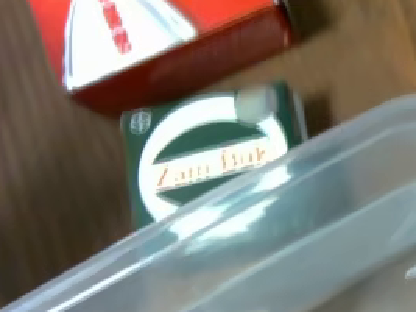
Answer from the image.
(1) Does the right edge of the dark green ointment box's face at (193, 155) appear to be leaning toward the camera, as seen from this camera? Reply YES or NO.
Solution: YES
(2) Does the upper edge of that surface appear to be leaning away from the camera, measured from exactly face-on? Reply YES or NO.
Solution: YES
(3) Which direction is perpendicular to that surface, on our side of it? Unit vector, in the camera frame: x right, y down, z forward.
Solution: [-0.47, -0.32, -0.82]
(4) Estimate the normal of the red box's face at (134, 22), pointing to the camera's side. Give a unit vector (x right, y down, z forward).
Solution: [-0.46, -0.33, -0.83]
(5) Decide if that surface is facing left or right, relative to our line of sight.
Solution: left
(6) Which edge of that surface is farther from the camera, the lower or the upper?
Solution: upper
